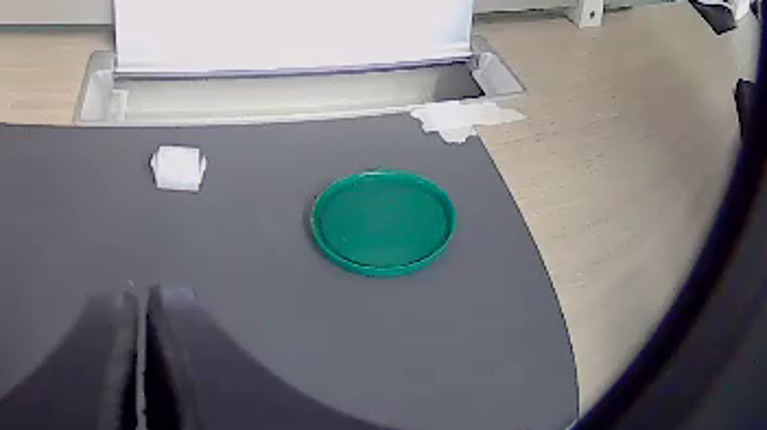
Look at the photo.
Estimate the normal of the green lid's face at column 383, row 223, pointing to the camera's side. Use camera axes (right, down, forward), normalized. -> (0.16, -0.71, -0.68)
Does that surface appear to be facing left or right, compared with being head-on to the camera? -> Right
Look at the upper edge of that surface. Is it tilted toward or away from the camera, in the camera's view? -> Away
